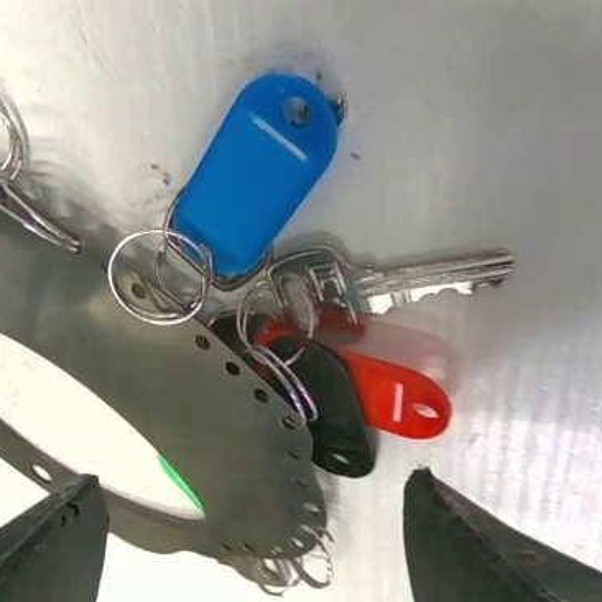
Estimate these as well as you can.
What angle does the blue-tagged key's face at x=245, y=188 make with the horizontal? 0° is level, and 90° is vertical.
6°
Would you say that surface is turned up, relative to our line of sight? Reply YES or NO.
NO
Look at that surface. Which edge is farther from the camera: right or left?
the left edge
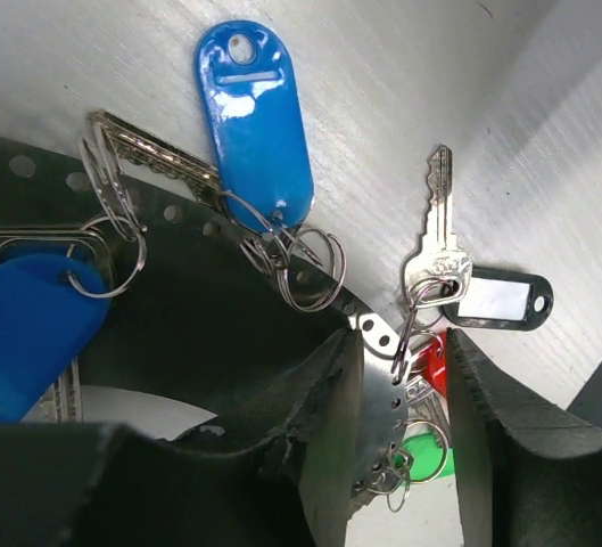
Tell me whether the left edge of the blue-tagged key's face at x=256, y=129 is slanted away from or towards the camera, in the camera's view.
towards the camera
